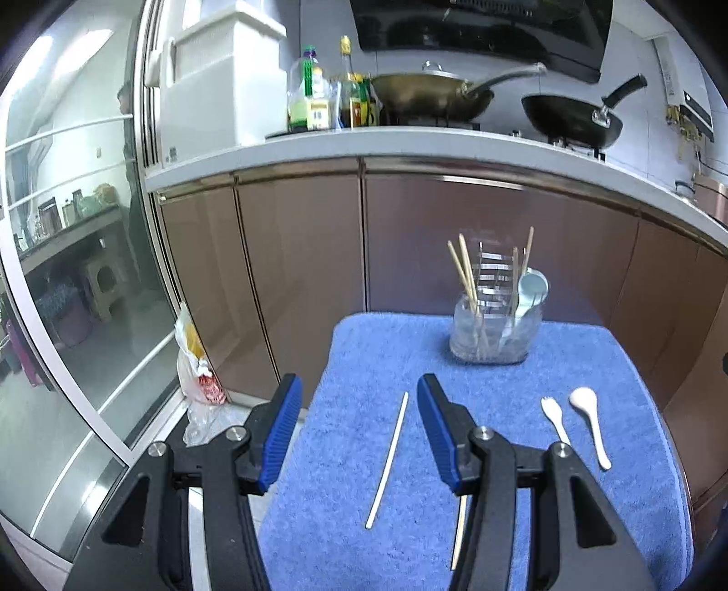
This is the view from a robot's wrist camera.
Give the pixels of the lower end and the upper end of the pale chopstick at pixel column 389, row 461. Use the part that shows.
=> column 368, row 529 and column 407, row 392
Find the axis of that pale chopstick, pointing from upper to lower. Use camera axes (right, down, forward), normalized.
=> x=-0.28, y=0.48, z=-0.83
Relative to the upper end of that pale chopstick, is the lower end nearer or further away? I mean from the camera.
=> Nearer
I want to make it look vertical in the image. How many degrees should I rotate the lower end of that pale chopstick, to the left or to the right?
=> Turn it right by 16 deg
